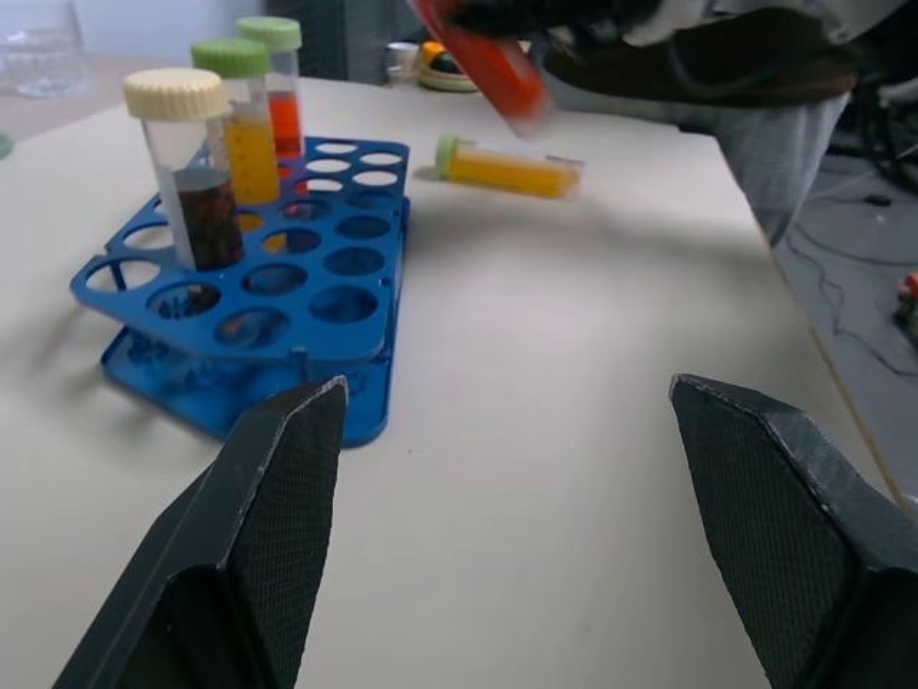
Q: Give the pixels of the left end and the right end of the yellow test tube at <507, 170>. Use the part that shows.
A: <435, 158> and <579, 182>
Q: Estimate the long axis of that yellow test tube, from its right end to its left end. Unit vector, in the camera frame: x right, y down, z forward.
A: (-0.97, -0.20, 0.10)
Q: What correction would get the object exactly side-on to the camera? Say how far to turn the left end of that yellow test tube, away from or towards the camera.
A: Turn it 5 deg towards the camera.
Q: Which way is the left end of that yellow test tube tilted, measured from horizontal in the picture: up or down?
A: Up.
